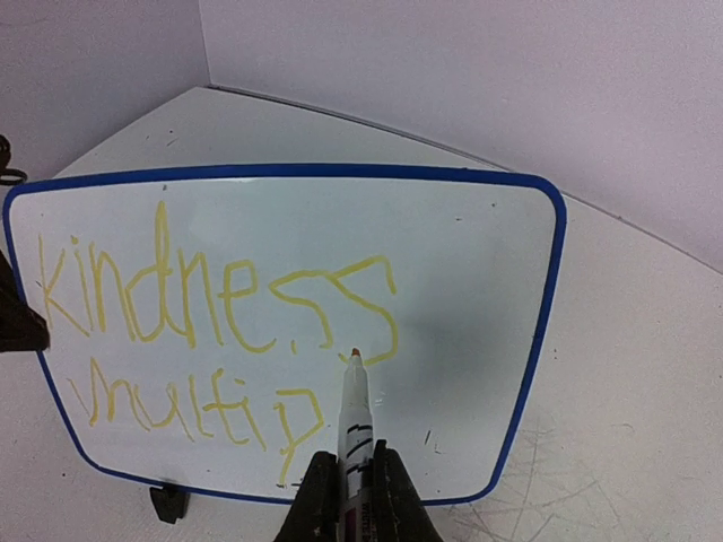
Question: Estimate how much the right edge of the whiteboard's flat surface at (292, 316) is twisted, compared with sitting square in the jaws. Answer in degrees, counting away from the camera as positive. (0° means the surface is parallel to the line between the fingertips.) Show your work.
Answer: Normal (right, down, forward): (0.00, 0.34, -0.94)
Line between the fingertips: (1.00, -0.01, 0.02)
Result: -1

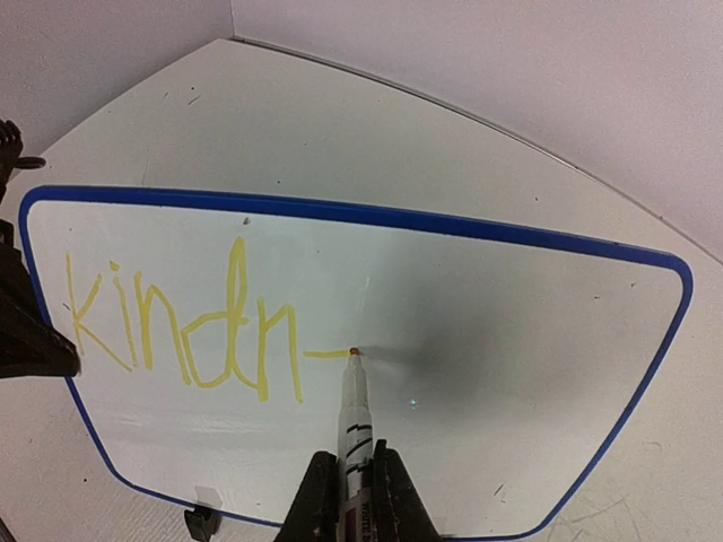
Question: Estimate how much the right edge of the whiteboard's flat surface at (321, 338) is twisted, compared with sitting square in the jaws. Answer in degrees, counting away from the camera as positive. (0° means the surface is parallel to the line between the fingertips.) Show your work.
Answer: Normal (right, down, forward): (-0.06, 0.44, -0.90)
Line between the fingertips: (1.00, -0.01, 0.02)
Result: -5

